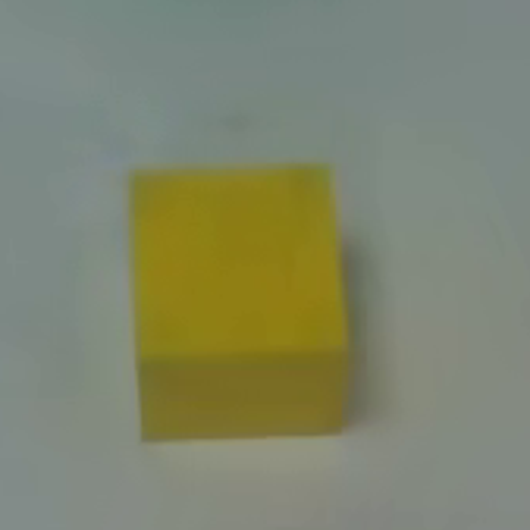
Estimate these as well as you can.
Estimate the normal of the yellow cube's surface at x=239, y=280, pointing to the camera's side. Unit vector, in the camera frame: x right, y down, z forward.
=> (0.03, -0.46, -0.89)
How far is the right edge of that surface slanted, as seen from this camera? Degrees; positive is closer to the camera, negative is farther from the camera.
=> -1
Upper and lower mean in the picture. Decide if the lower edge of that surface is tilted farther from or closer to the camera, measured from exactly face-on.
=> Closer
